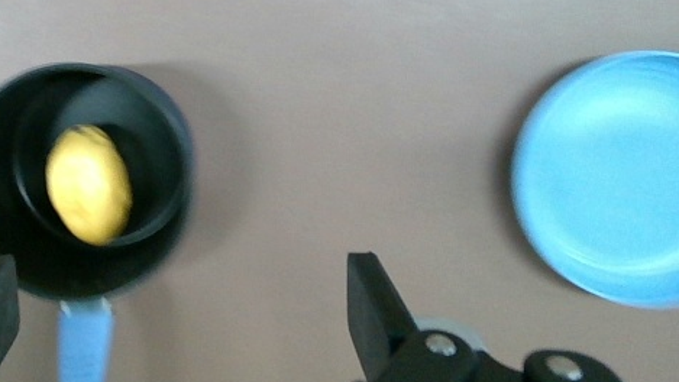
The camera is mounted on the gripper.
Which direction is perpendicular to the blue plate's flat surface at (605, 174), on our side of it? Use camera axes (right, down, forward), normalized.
(0.15, 0.27, -0.95)
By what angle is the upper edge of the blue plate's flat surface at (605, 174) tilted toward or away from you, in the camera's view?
Toward me by 14 degrees
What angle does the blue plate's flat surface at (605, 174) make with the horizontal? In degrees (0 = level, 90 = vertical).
0 degrees
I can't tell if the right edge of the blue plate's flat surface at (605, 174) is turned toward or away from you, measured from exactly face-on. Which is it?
Away from me
